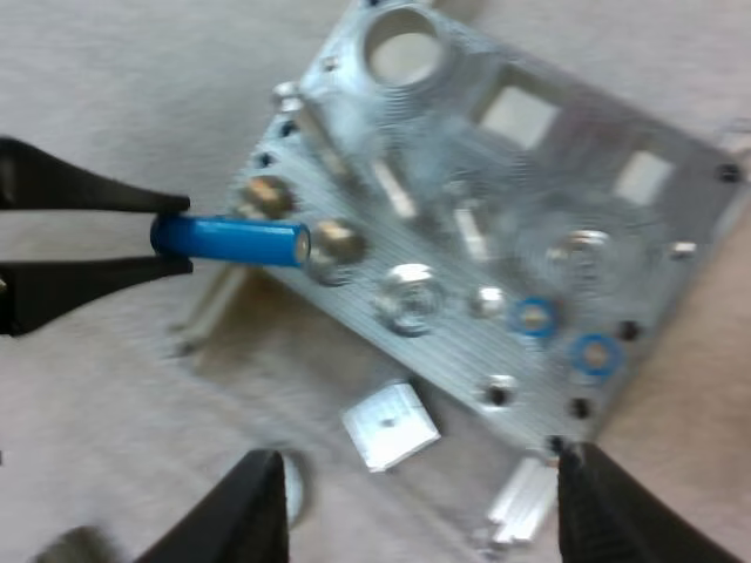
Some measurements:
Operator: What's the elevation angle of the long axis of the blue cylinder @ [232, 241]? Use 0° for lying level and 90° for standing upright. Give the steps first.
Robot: Ends: left [150, 231]; right [309, 249]
Axis, right to left (right, down, forward): (-0.97, -0.12, 0.20)
Up: (-0.25, -0.23, -0.94)
Result: 5°.
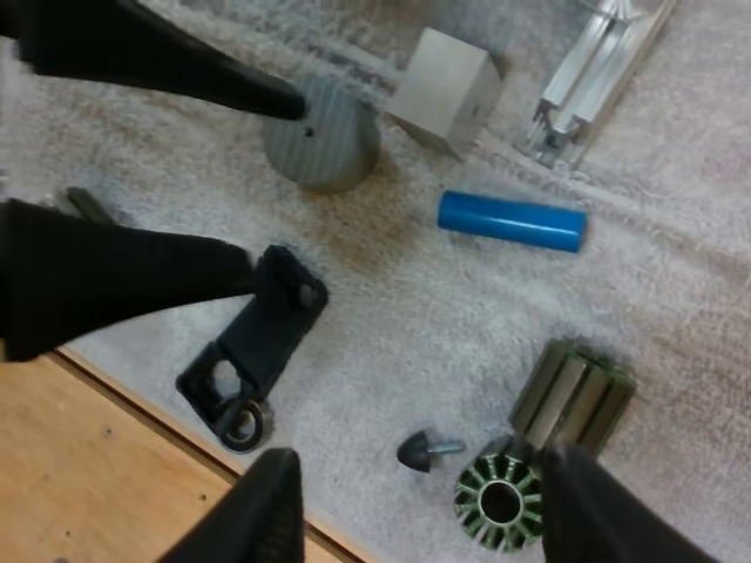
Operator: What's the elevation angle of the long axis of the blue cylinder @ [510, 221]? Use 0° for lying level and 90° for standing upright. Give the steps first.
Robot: Ends: right [584, 233]; left [439, 209]
Axis, left to right (right, down, forward): (0.92, 0.19, -0.34)
Up: (-0.35, 0.00, -0.94)
Result: 0°.
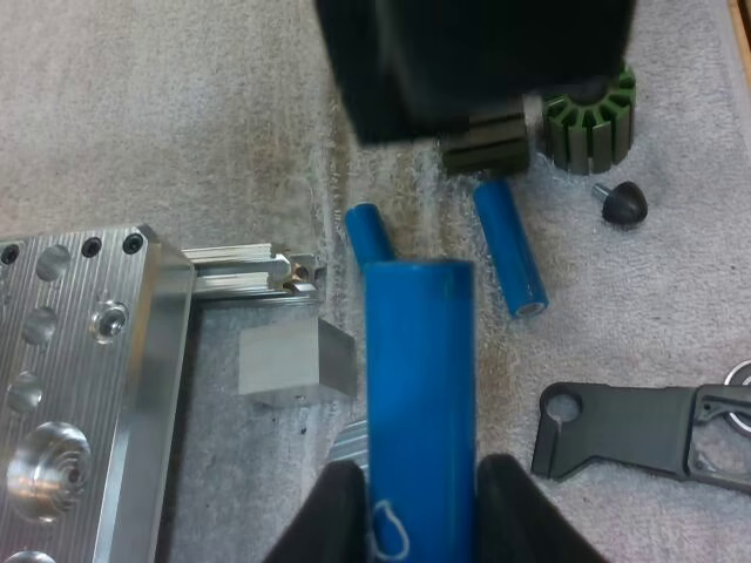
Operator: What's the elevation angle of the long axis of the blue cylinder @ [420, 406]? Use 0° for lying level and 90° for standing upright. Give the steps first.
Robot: Ends: upper [419, 261]; lower [421, 562]
Axis, lower to upper (right, down, forward): (-0.01, -1.00, -0.06)
Up: (-0.29, -0.36, -0.89)
Result: 25°.
